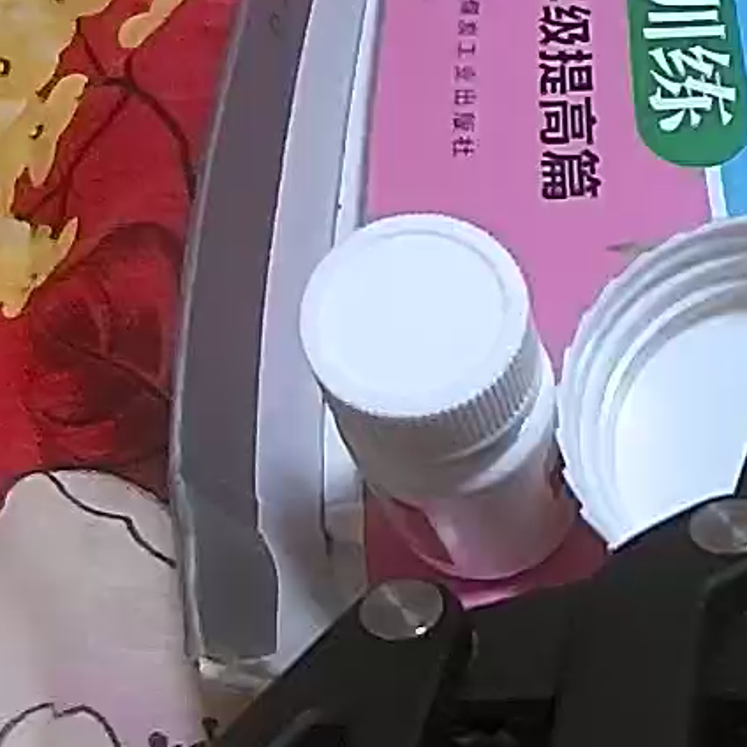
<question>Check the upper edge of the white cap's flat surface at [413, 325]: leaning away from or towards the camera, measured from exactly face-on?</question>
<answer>away</answer>
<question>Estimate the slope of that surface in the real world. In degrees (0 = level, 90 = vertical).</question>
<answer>3°</answer>
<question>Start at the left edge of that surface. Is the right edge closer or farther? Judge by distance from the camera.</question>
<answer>closer</answer>
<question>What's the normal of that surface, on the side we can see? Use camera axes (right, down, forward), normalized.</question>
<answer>(-0.23, -0.41, -0.88)</answer>
